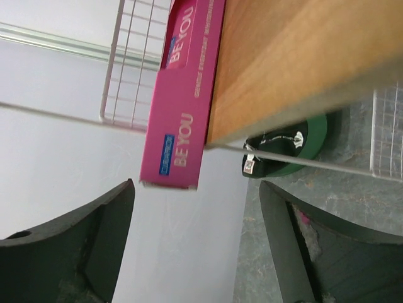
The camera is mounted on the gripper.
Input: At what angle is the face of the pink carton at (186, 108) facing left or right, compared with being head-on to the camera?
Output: 0 deg
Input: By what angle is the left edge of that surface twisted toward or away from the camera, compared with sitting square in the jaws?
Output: toward by 3 deg
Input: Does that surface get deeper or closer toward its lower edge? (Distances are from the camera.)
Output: closer
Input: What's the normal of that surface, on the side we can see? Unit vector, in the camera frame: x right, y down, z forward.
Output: (0.05, -0.13, -0.99)
